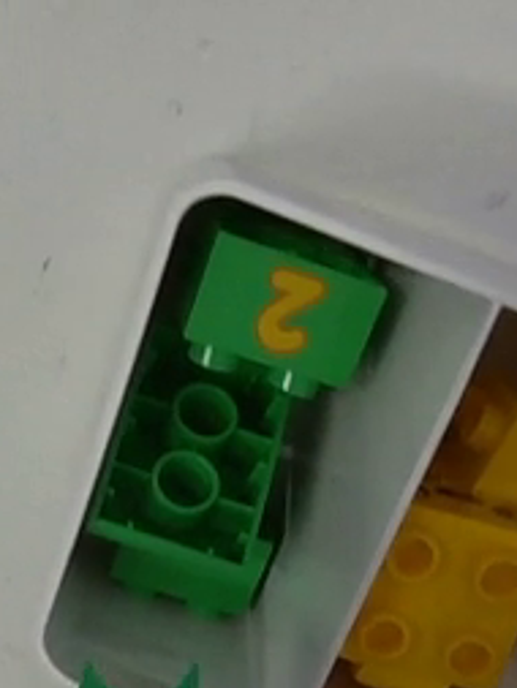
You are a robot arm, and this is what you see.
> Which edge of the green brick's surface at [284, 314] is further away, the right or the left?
right
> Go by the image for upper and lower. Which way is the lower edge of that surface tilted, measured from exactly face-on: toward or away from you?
away
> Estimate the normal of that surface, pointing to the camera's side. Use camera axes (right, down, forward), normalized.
[0.17, 0.26, -0.95]
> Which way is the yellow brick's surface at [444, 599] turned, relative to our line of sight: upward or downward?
down
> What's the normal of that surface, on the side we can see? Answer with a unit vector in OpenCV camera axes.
[0.05, 0.09, -0.99]
